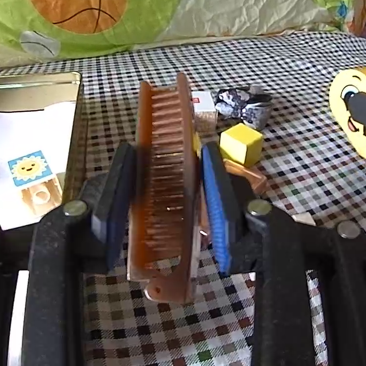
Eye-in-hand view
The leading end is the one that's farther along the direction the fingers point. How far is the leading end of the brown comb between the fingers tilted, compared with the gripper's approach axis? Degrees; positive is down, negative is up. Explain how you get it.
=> Ends: upper (x=169, y=73); lower (x=159, y=302)
Axis, lower to upper (right, down, forward): x=0.01, y=-0.96, z=0.27
Fingers: x=-0.06, y=-0.59, z=0.81
Result: -39
